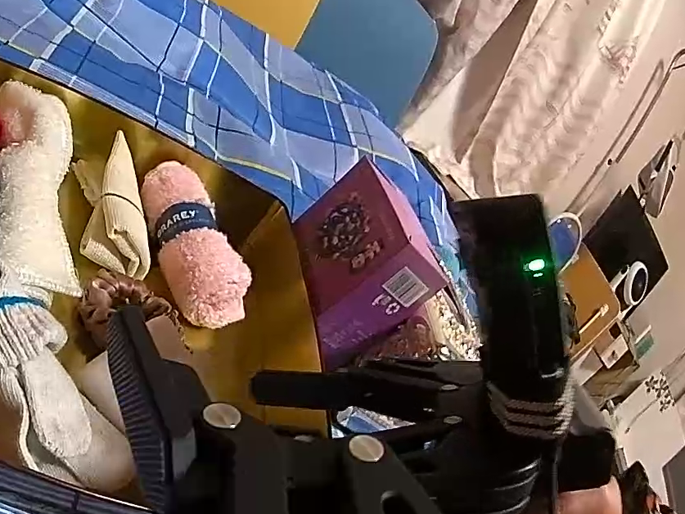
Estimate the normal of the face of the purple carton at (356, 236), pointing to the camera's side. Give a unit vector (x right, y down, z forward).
(-0.60, -0.46, -0.65)
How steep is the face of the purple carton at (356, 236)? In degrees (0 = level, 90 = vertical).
82 deg.
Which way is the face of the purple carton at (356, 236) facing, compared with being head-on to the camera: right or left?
Left.
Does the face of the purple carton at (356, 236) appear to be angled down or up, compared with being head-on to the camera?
Up.
